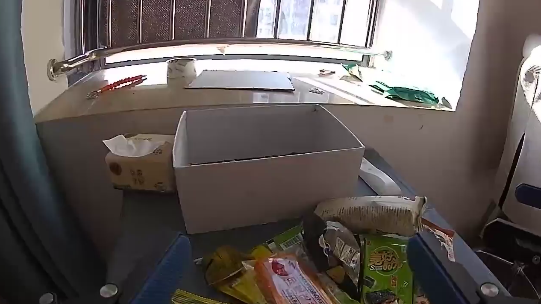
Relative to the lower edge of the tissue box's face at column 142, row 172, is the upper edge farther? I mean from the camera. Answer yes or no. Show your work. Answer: Normal (right, down, forward): [0.03, 0.48, -0.88]
Result: No.
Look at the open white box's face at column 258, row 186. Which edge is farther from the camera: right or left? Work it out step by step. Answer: Normal (right, down, forward): [0.29, 0.49, -0.83]
Result: The right edge.
